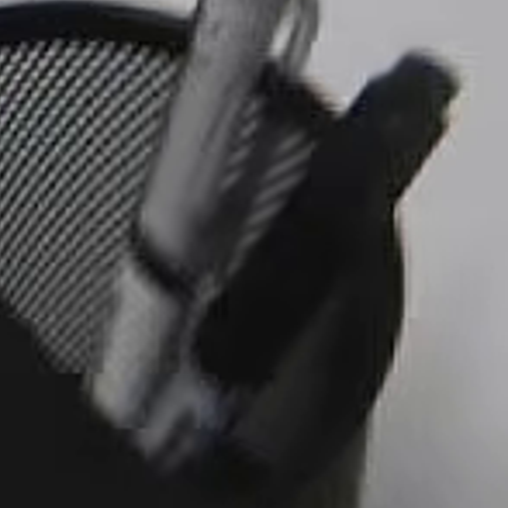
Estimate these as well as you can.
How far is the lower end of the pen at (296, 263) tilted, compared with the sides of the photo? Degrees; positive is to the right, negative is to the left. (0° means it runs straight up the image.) -34
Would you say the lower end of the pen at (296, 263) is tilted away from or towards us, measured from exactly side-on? away
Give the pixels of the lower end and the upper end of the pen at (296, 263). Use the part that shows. (157, 466) and (435, 60)
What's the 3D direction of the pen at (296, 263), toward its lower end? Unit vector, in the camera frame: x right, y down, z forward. [-0.45, 0.67, 0.59]
